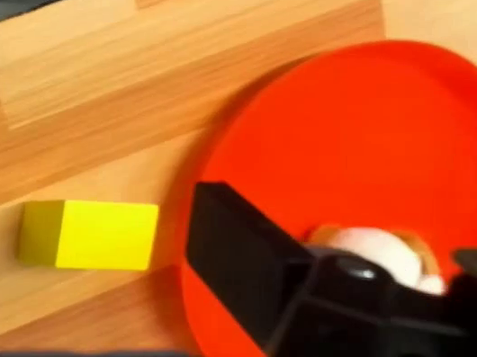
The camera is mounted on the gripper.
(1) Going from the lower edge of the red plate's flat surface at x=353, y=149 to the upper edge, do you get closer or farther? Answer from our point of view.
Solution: Closer.
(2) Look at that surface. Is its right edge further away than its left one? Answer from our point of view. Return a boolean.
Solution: True
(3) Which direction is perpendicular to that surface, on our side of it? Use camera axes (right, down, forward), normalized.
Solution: x=0.58, y=0.26, z=-0.77
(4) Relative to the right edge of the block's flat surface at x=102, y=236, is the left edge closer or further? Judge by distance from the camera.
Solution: Closer.
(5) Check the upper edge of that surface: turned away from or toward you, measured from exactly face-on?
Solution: Toward me.
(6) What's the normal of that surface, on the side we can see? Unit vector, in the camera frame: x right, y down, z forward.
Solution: x=0.60, y=0.24, z=-0.77
